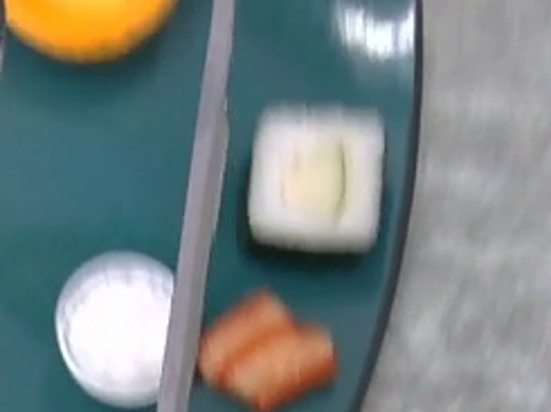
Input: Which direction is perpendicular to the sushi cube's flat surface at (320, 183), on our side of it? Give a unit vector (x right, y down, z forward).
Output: x=0.19, y=-0.36, z=-0.91
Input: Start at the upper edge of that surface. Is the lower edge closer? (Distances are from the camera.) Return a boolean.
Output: true
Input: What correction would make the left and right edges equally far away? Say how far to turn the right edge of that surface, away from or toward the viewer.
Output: turn it toward the viewer by 14 degrees
